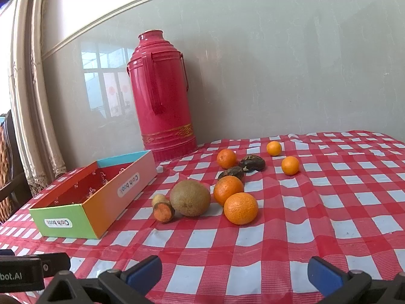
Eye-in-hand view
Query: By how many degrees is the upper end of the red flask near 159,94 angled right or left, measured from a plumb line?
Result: left by 1 degree
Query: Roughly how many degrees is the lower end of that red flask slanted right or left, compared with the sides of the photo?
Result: right by 12 degrees
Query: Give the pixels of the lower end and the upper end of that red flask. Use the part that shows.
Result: 174,158 and 148,31
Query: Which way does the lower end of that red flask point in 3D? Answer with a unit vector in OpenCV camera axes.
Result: (0.20, 0.94, 0.27)
